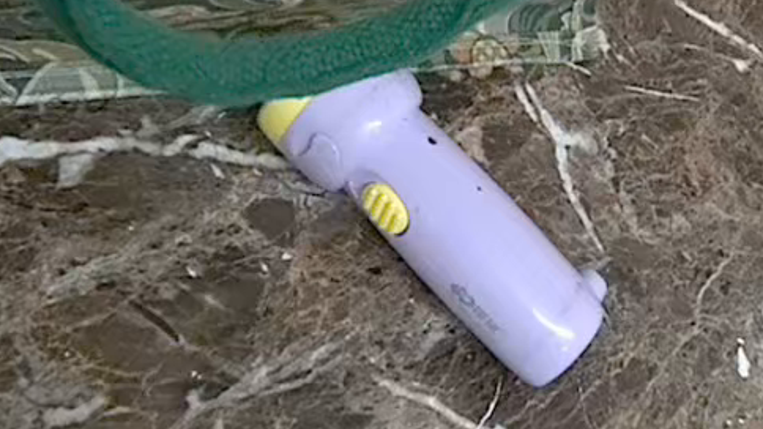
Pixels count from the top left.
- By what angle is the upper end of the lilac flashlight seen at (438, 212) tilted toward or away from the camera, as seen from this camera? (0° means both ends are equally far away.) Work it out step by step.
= Ends: upper (296, 68); lower (579, 355)
Axis, lower to upper (right, down, forward): (-0.72, -0.69, -0.03)
Result: 4° toward
